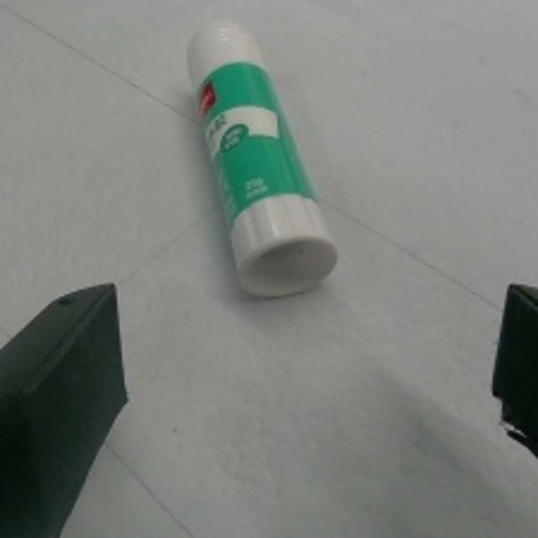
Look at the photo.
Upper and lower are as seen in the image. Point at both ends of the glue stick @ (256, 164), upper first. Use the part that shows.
(214, 21) and (295, 292)
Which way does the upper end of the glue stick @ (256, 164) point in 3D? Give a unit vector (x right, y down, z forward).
(-0.23, -0.82, 0.53)
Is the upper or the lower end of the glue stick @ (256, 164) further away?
upper
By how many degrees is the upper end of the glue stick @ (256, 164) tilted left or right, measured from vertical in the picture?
17° left
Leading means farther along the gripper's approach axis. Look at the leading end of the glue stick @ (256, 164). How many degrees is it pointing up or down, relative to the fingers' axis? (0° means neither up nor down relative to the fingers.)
41° up
